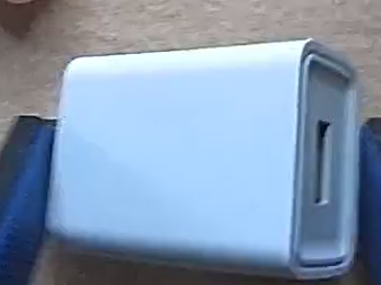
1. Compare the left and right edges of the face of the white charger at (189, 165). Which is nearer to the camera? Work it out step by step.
Normal (right, down, forward): (-0.44, -0.12, -0.89)
Result: right
